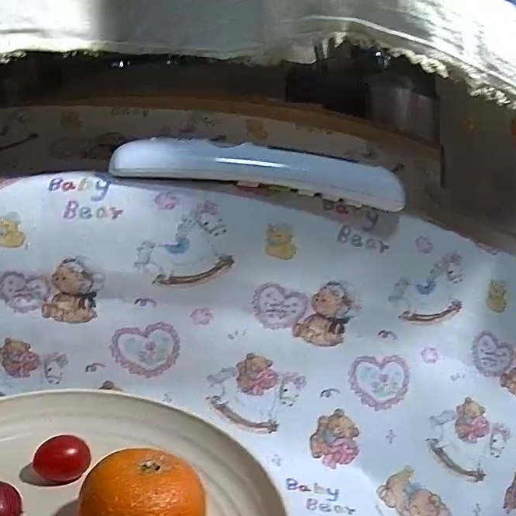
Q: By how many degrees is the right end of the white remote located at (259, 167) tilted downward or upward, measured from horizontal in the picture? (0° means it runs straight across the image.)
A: Down by 8°.
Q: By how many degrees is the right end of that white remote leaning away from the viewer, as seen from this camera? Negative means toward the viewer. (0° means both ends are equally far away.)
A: 0
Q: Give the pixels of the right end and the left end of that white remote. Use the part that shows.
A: (406, 199) and (108, 158)
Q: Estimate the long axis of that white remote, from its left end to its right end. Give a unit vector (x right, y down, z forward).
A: [0.99, 0.12, 0.01]
